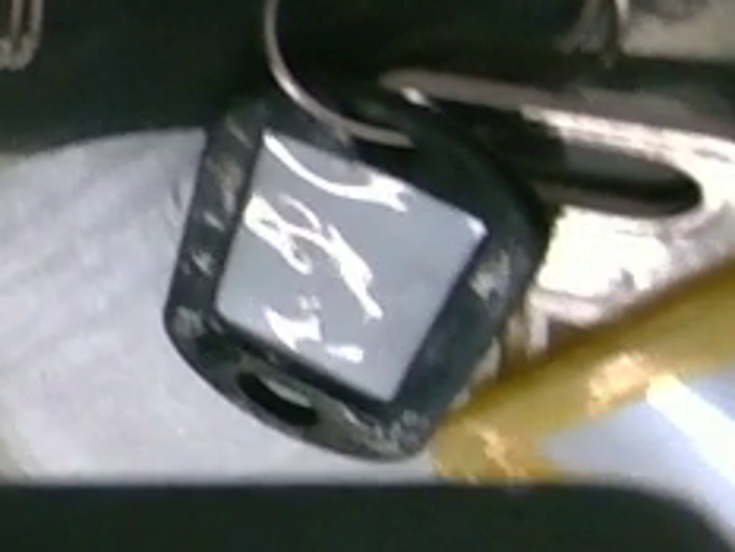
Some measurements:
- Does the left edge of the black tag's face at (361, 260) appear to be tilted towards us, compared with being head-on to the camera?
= nope
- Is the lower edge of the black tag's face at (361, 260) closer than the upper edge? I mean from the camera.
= nope
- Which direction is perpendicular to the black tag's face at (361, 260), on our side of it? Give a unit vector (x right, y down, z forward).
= (-0.30, 0.63, -0.71)
